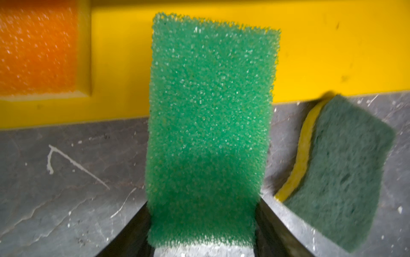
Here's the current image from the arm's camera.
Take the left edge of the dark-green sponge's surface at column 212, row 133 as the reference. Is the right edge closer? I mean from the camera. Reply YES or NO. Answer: NO
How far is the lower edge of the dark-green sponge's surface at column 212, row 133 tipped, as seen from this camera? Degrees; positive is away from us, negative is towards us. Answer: 6
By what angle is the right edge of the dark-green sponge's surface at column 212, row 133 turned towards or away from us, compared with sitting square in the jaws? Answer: away from us by 5°
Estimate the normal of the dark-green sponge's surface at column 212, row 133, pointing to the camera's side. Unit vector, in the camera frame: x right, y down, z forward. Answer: [0.09, 0.07, -0.99]
